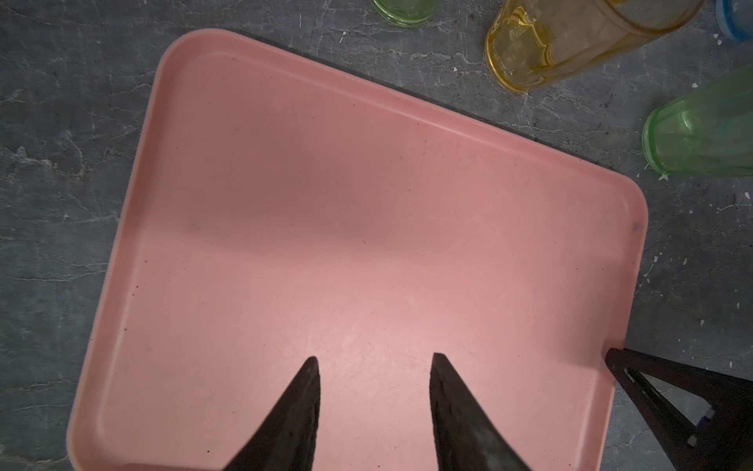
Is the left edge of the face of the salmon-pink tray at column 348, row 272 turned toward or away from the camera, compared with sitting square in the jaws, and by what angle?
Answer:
9 degrees toward
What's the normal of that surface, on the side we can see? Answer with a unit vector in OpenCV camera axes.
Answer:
[0.18, 0.06, -0.98]
